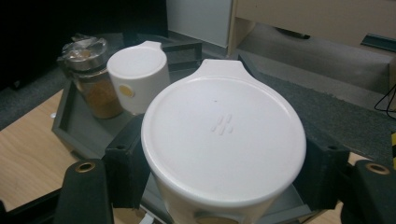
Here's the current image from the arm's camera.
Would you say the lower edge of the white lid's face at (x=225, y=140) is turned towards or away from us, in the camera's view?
Towards us.

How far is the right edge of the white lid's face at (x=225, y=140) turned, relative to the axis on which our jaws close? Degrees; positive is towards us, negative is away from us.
0

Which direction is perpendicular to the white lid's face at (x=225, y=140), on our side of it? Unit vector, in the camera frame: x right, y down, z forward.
(0.02, -0.64, -0.76)

